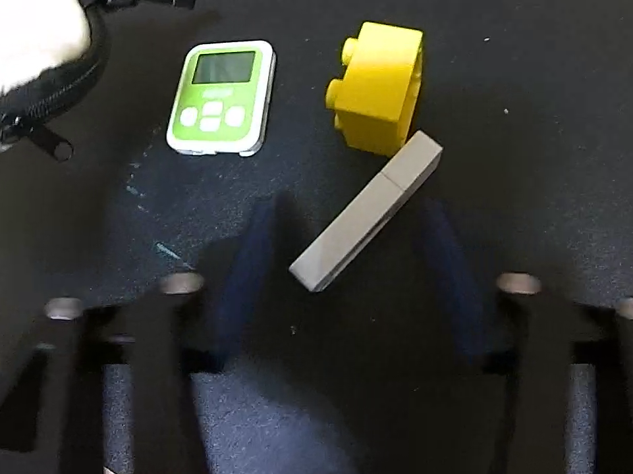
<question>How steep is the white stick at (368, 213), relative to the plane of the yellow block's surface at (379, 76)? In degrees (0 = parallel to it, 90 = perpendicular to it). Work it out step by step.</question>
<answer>Ends: upper (434, 140); lower (301, 284)
Axis, lower to upper (right, down, forward): [0.68, -0.73, -0.07]
Other normal: [-0.22, -0.12, -0.97]
Result: 0°</answer>
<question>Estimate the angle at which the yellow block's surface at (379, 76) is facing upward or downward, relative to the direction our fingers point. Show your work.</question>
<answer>Normal (right, down, forward): [-0.22, -0.12, -0.97]
Fingers: [0.06, -0.55, 0.83]
Result: 40° up</answer>
